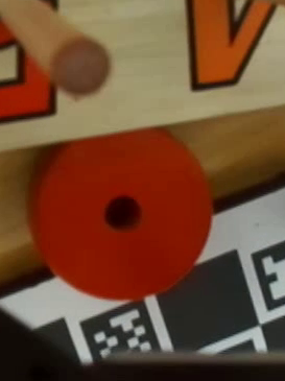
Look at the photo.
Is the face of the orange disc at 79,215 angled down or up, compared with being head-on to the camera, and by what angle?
Down by 19°.
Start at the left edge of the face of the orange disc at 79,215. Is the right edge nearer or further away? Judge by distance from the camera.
Further away.
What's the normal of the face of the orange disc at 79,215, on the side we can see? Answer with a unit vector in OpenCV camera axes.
x=0.25, y=0.28, z=-0.93
